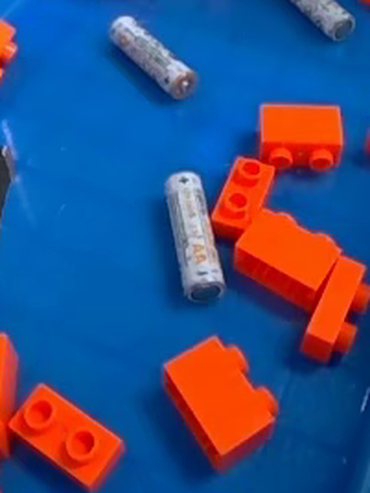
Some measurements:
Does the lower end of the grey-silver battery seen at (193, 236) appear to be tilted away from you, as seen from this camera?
No
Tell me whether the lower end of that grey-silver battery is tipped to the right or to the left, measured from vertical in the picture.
Right
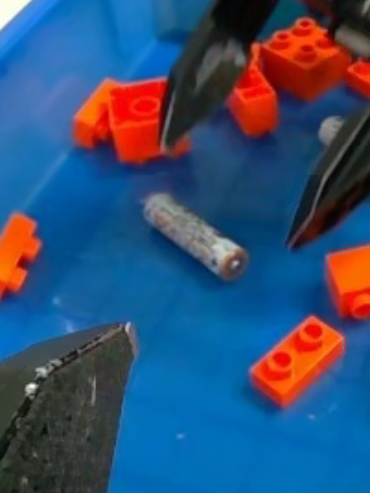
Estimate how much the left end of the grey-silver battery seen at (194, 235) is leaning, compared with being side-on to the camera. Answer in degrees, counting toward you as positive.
-38
